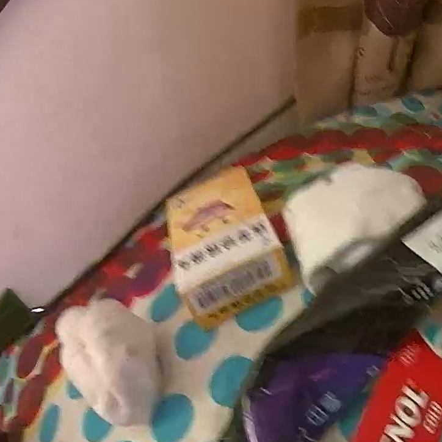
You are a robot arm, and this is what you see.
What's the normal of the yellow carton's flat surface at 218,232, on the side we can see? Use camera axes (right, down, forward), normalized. (-0.33, -0.76, -0.56)
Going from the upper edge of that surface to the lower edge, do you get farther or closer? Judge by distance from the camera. closer
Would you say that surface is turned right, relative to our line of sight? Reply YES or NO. NO
